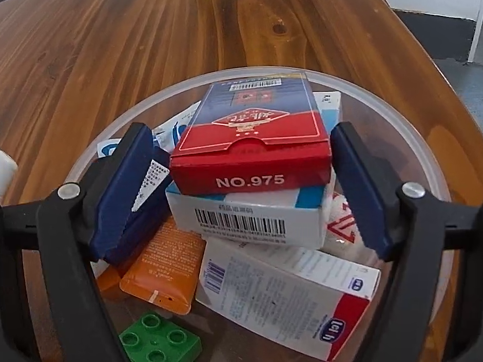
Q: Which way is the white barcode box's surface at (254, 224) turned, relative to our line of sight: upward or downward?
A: down
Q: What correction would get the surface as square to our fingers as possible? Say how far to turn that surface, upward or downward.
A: turn it 5° up
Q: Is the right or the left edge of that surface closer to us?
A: right
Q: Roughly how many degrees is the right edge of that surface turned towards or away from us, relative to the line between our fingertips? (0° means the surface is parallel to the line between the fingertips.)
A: 17° towards
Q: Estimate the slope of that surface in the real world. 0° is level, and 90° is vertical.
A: 71°
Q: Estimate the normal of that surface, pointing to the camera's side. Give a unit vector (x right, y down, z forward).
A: (-0.29, 0.66, -0.69)
